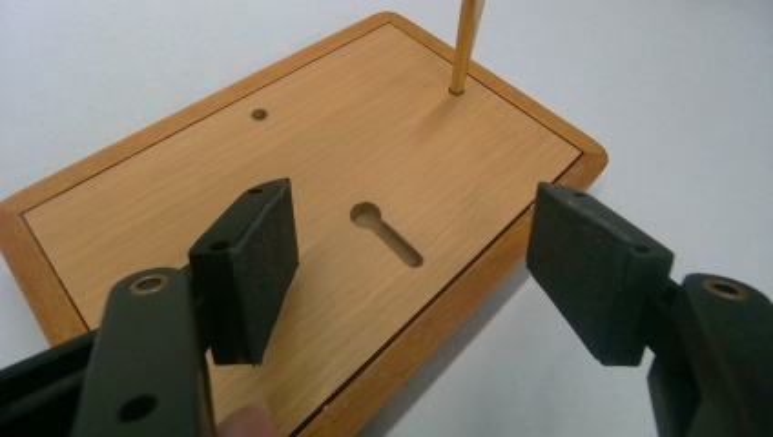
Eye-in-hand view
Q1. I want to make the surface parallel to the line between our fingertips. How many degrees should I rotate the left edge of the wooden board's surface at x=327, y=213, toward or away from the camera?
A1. turn it away from the camera by 4 deg

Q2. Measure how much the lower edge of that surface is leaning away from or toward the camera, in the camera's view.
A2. toward by 33 deg

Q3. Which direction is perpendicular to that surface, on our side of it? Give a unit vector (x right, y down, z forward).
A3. x=0.07, y=-0.53, z=-0.84

